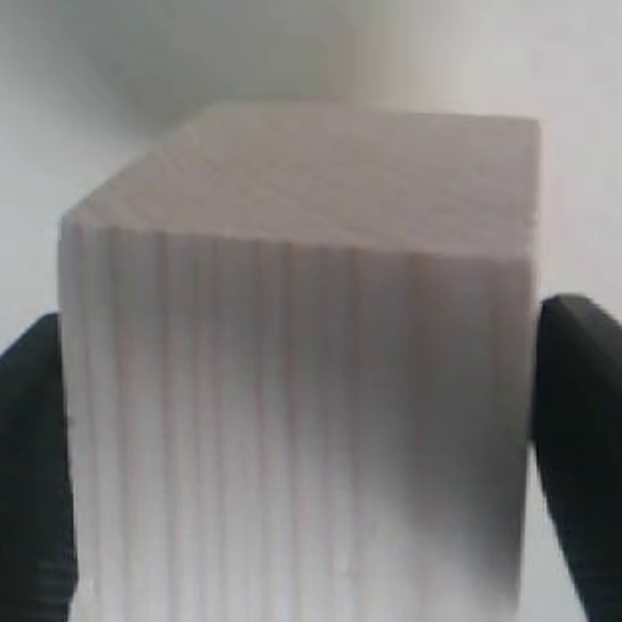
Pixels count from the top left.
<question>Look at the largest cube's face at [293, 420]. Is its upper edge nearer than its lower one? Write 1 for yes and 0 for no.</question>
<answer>1</answer>
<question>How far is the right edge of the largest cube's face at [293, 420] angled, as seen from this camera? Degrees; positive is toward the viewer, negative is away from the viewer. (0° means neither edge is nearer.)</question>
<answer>11</answer>
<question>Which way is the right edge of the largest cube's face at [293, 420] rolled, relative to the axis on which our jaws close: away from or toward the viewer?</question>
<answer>Toward the viewer.</answer>
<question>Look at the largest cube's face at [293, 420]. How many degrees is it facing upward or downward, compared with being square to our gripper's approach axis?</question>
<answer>Upward by 8°.</answer>
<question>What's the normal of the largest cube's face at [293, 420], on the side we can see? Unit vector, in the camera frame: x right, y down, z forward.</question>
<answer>(-0.15, 0.40, -0.90)</answer>
